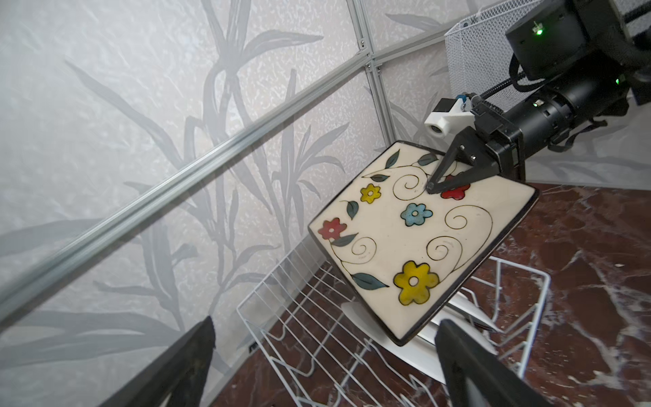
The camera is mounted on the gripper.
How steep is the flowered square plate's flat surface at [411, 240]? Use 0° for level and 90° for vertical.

14°.

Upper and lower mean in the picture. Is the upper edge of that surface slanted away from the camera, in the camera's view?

Yes.

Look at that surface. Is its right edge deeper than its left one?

No.

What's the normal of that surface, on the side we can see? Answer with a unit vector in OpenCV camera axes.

[-0.47, -0.60, -0.64]

